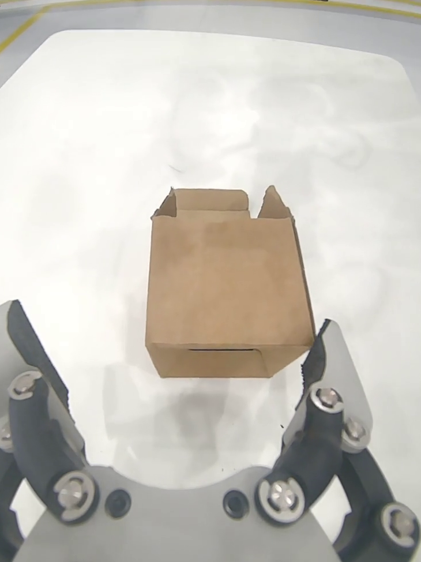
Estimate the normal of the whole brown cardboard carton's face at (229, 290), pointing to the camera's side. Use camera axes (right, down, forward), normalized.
(0.05, -0.44, -0.90)
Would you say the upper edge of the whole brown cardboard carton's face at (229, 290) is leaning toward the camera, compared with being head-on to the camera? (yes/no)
No
